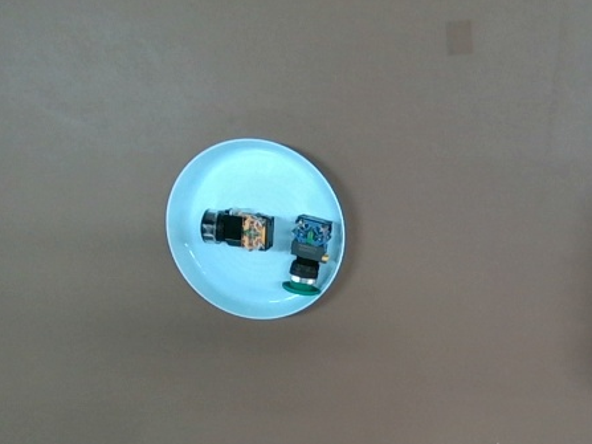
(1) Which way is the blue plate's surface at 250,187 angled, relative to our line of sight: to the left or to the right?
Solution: left
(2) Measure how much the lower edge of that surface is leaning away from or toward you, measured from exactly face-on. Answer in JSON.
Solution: {"direction": "away", "degrees": 4}
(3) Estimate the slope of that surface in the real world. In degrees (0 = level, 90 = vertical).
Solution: 1°
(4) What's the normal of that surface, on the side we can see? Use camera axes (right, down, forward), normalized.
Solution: x=-0.23, y=0.12, z=-0.97
